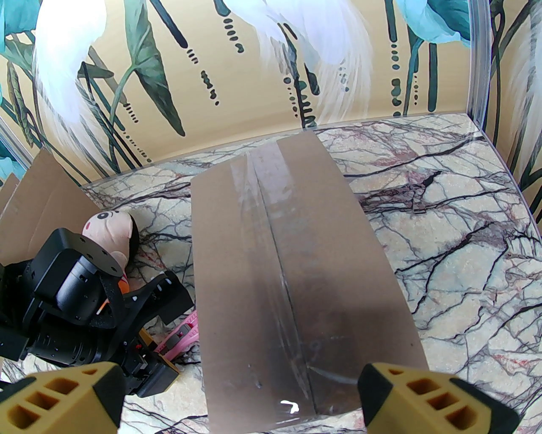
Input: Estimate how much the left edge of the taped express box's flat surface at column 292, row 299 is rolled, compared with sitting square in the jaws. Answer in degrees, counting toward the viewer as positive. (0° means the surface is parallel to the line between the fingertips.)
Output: -18
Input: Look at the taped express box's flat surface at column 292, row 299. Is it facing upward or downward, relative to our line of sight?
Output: upward
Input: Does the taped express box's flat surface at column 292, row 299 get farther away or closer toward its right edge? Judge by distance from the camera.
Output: closer
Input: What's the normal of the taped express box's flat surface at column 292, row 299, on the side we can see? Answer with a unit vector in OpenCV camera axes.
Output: (-0.25, -0.55, -0.80)
